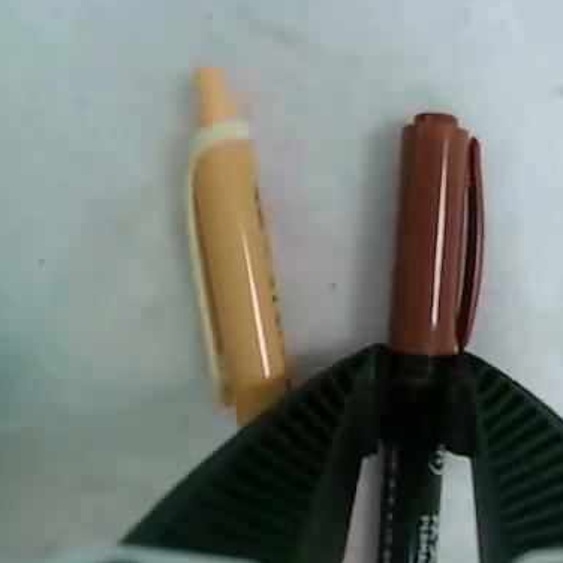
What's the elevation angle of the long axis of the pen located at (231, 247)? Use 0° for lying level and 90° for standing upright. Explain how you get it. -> Ends: upper (211, 67); lower (251, 423)
Axis, lower to upper (right, down, forward): x=-0.11, y=-0.99, z=-0.07
Up: x=-0.17, y=0.09, z=-0.98
Result: 0°
